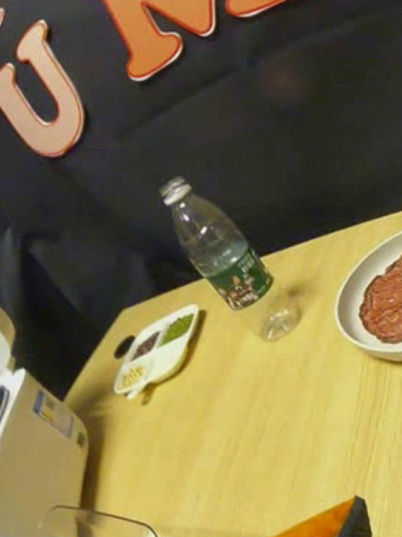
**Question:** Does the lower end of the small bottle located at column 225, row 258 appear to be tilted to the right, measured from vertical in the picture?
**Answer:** yes

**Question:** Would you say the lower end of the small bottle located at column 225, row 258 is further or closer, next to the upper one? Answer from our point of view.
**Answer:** further

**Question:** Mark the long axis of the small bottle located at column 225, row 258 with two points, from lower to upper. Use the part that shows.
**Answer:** column 286, row 333 and column 168, row 181

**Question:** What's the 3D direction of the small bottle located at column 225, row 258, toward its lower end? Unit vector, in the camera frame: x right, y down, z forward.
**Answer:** x=0.59, y=0.78, z=0.20

